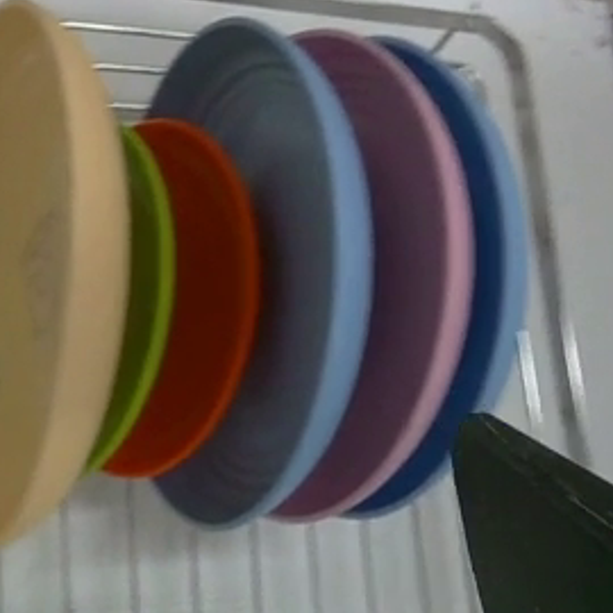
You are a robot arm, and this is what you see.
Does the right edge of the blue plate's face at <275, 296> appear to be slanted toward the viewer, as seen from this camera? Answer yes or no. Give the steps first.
Normal (right, down, forward): (-0.83, -0.05, -0.56)
Result: yes
